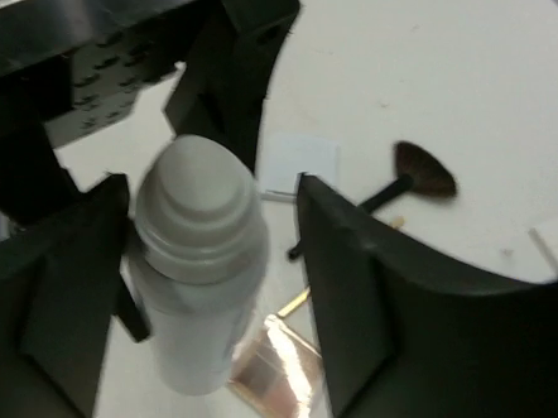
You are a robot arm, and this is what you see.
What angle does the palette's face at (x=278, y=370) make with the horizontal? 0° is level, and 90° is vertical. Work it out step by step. Normal (right, down, forward): x=0.07, y=-0.44, z=-0.89
Up: x=0.05, y=-0.42, z=-0.91
Result: 2 degrees
